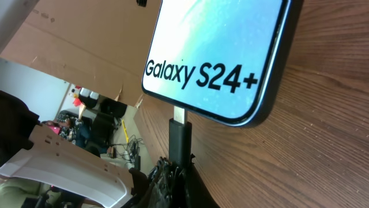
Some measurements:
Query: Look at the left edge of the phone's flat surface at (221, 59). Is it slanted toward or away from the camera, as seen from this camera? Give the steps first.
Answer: Normal (right, down, forward): [-0.74, -0.18, -0.65]
Result: Away
